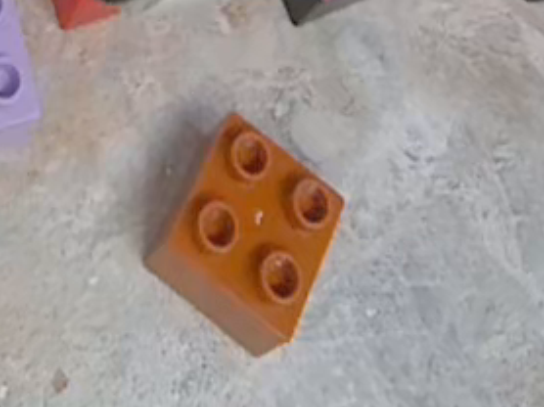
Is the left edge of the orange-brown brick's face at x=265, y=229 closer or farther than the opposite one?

Closer

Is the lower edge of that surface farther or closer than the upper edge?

Closer

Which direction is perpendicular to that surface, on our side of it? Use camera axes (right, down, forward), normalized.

(0.27, -0.22, -0.94)

